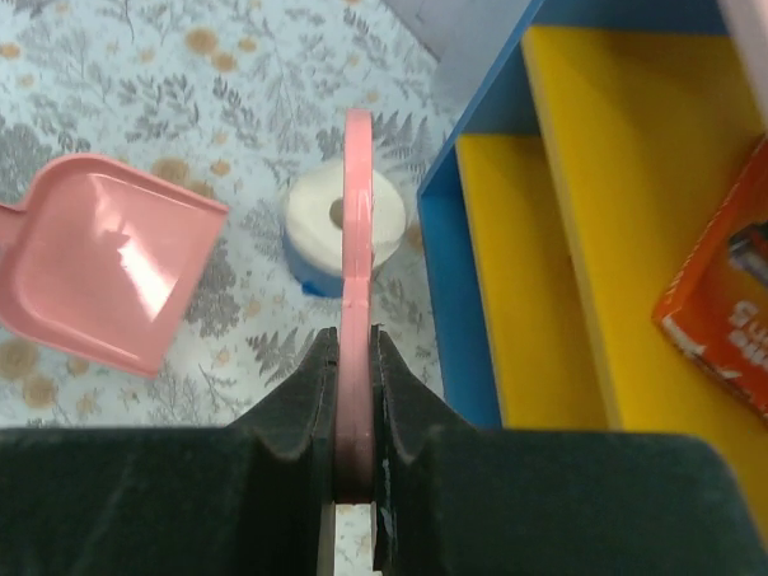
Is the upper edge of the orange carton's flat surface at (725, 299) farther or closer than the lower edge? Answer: farther
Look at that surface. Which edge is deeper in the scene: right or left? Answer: right
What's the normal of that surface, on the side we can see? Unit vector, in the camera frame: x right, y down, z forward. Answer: [0.19, -0.28, -0.94]
